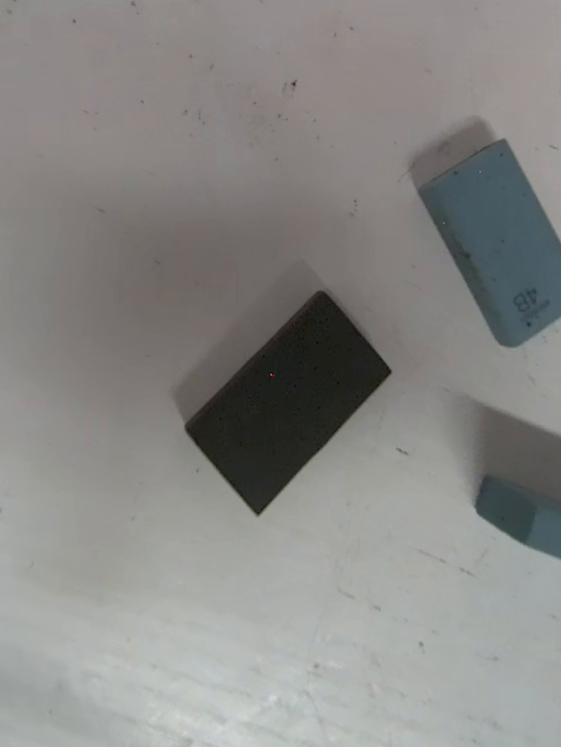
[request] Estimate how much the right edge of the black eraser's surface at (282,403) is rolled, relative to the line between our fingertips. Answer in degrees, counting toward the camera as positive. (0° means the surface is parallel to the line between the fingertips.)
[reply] -11
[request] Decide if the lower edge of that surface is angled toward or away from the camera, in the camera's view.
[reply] Away from the camera.
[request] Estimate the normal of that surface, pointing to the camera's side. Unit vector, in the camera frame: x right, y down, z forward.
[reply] [0.20, 0.10, -0.98]
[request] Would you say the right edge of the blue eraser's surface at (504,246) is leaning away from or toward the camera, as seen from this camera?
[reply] Away from the camera.
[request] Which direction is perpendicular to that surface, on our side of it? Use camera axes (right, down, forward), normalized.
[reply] [0.17, 0.11, -0.98]
